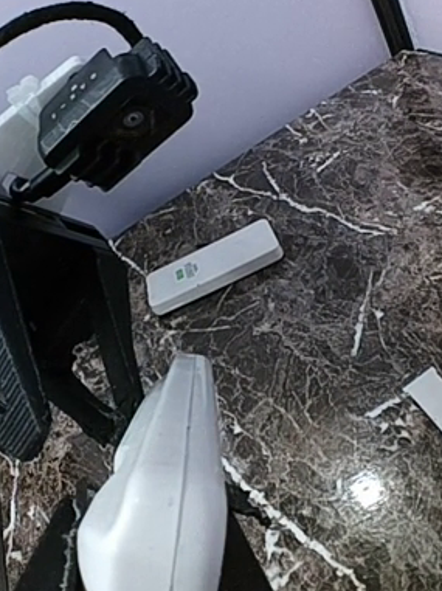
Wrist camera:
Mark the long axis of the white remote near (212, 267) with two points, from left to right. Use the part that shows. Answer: (147, 298) and (276, 236)
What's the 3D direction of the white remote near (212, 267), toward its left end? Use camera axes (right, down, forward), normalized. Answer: x=-0.90, y=0.42, z=0.10
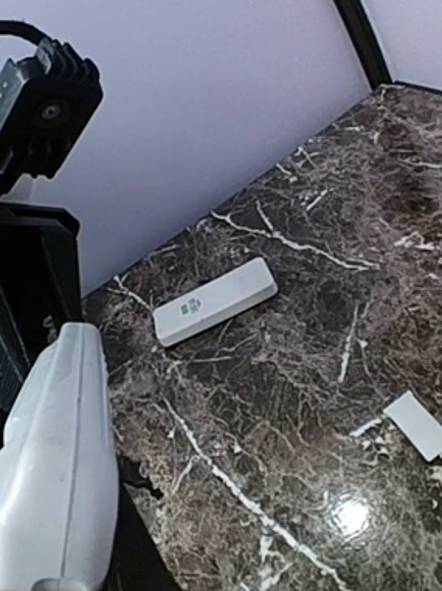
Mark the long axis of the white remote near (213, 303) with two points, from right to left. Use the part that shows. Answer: (270, 273) and (155, 332)
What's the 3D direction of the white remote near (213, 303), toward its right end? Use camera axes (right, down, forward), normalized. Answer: x=0.89, y=-0.45, z=-0.06
